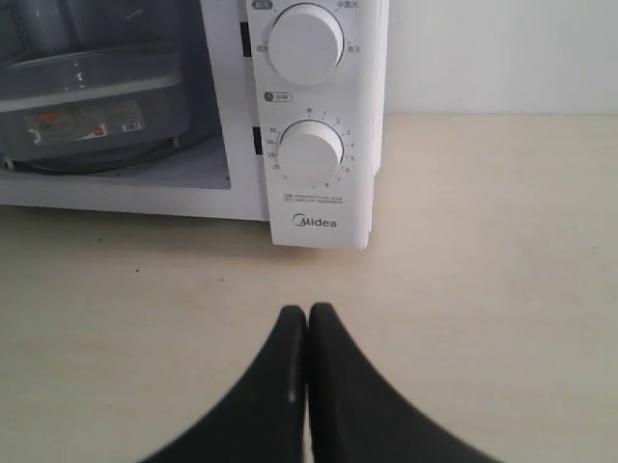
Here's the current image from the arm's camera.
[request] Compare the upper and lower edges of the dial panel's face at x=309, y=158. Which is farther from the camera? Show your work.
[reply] Normal (right, down, forward): [-0.26, 0.61, -0.75]
Result: The lower edge.
